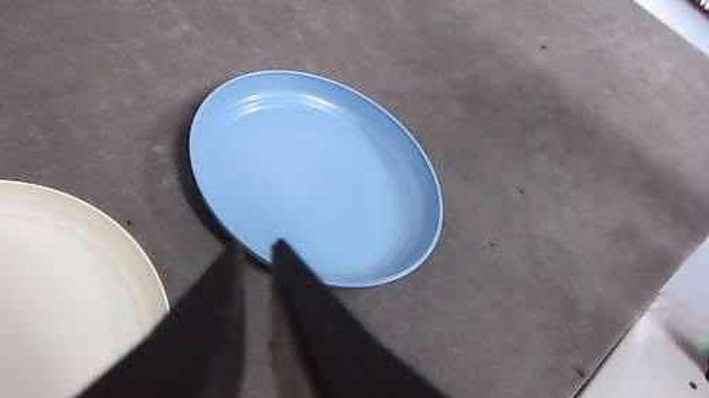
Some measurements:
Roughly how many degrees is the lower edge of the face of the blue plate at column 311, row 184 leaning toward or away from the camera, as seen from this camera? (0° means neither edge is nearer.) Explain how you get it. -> Normal (right, down, forward): [0.40, -0.58, -0.71]
Result: 39° toward the camera.
